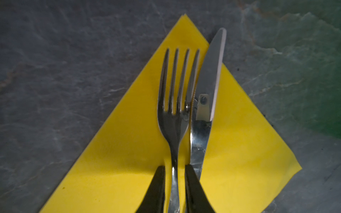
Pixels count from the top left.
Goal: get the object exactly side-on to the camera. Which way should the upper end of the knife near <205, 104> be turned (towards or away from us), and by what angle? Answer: turn it away from us by 24 deg
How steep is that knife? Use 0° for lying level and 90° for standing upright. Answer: 1 deg
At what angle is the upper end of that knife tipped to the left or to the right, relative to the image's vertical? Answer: right by 9 deg
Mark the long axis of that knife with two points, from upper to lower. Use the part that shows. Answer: <217, 27> and <192, 176>
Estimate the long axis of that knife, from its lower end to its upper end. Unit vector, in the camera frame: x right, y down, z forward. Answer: (0.07, -0.93, -0.36)
